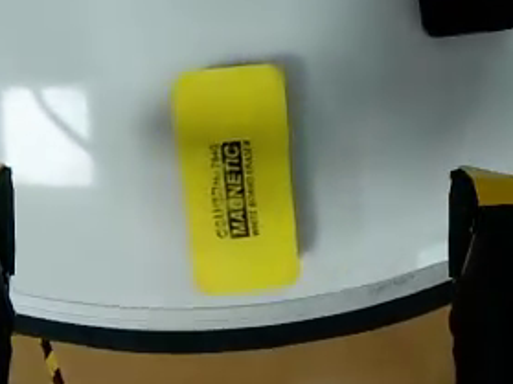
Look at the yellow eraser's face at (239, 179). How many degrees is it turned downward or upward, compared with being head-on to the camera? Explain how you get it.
Normal (right, down, forward): x=0.07, y=0.29, z=-0.95
Result: down by 15 degrees

